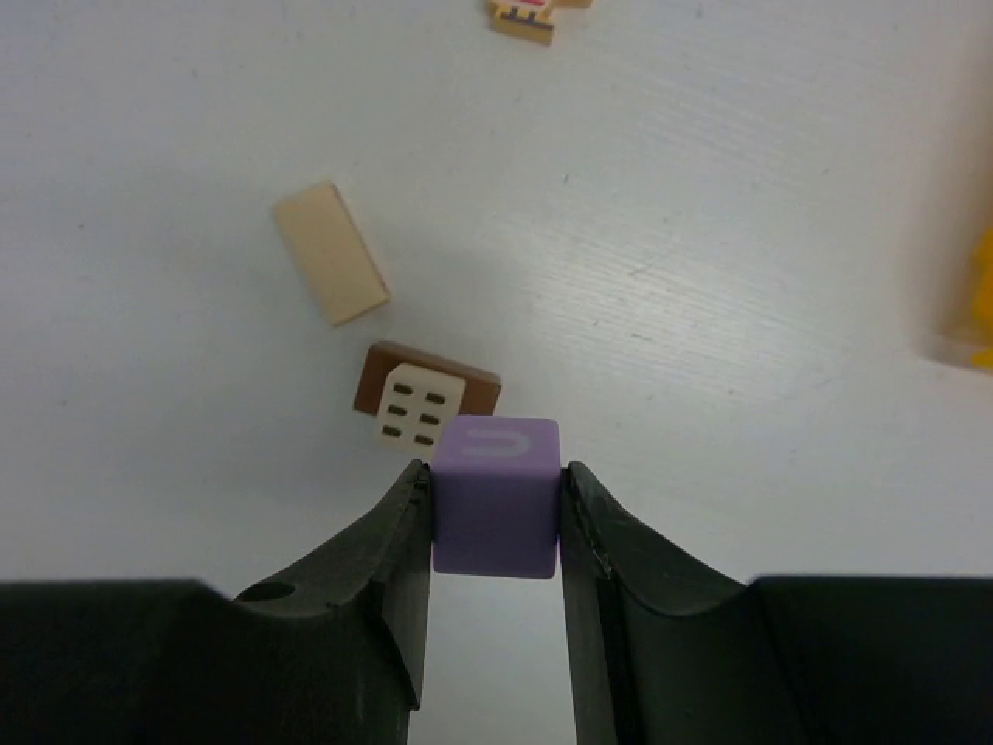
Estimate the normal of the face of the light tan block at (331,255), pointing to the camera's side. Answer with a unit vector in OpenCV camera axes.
x=0.02, y=0.13, z=-0.99
